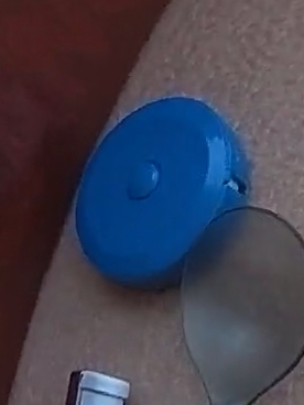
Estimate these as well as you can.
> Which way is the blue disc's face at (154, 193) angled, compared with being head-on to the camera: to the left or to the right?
left
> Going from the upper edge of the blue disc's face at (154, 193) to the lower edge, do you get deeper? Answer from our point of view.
no
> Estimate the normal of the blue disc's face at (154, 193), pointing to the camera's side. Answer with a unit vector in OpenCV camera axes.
[-0.53, -0.38, -0.75]
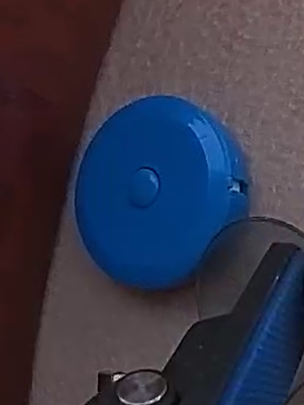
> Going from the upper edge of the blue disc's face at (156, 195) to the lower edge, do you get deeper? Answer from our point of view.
no
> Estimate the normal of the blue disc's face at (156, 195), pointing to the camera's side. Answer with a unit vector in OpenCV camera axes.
[-0.54, -0.19, -0.82]
